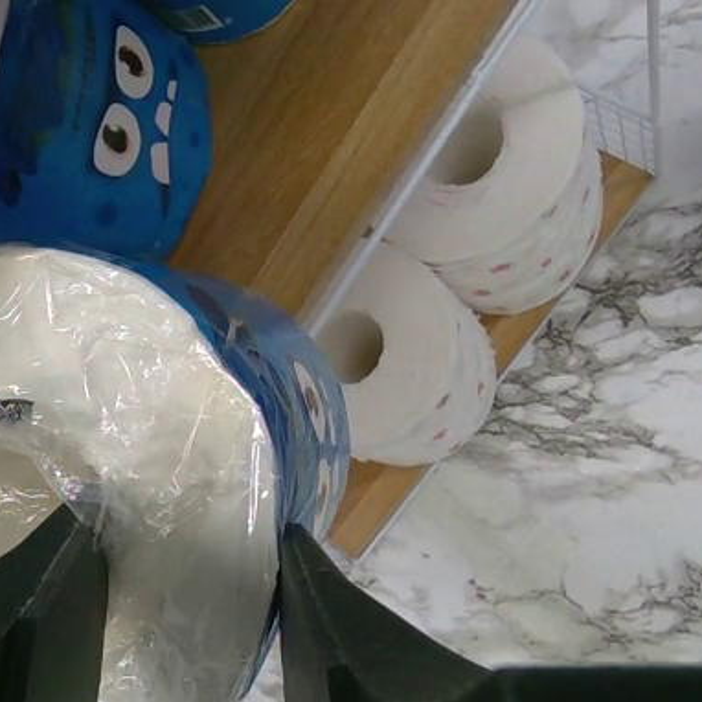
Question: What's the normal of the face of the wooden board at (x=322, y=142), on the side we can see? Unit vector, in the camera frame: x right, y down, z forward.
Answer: x=-0.35, y=-0.16, z=-0.92

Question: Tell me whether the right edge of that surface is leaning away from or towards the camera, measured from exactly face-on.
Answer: Towards

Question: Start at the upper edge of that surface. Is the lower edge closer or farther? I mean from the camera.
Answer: Closer

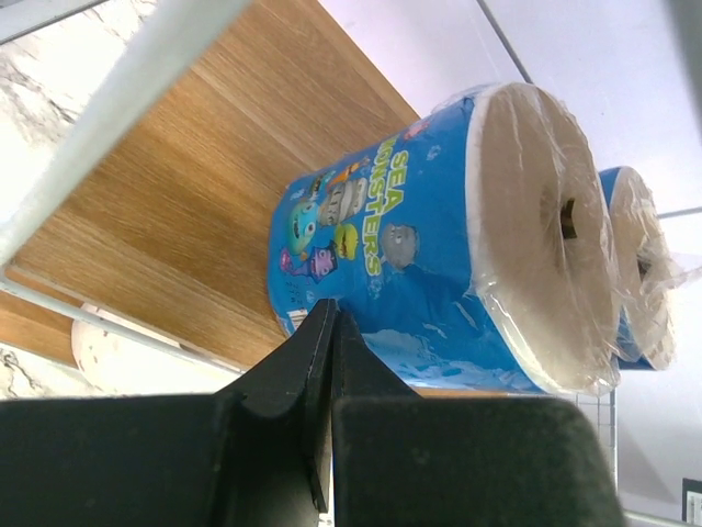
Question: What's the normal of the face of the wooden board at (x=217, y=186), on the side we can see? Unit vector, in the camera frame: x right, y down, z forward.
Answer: x=0.69, y=-0.15, z=-0.71

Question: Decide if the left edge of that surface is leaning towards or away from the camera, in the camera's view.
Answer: Towards

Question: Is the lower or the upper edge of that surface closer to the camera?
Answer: Lower

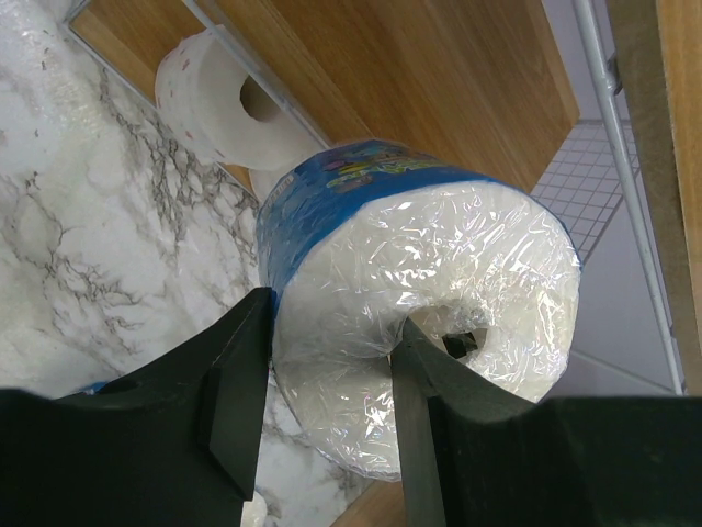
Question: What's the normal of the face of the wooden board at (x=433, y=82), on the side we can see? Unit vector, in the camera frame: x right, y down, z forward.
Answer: x=0.56, y=0.24, z=-0.79

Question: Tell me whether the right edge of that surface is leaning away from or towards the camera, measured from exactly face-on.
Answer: Away

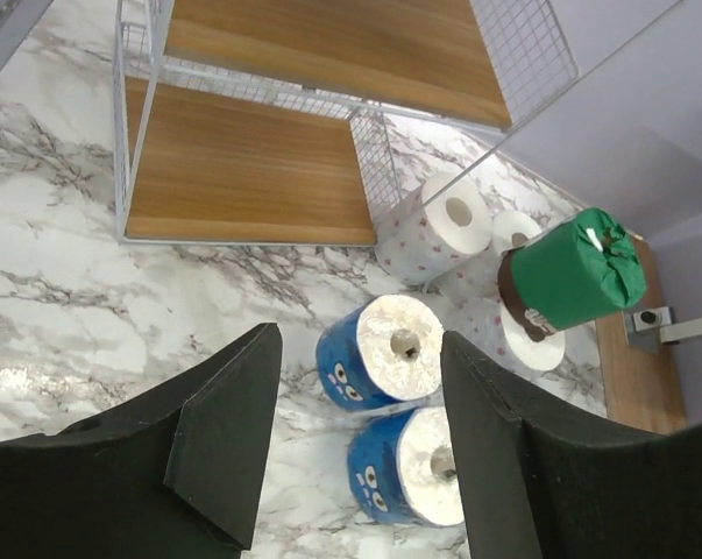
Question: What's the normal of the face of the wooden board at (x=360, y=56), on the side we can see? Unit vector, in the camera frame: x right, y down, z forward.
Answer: x=0.46, y=-0.34, z=-0.82

